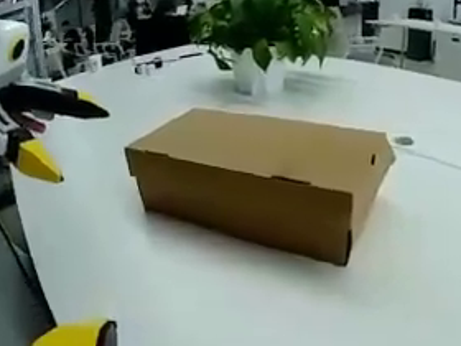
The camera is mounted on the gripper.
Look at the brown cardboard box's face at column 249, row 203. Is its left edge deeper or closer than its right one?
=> Deeper.
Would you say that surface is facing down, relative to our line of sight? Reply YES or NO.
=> YES
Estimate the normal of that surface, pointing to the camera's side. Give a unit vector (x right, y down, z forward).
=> x=-0.54, y=0.48, z=-0.69
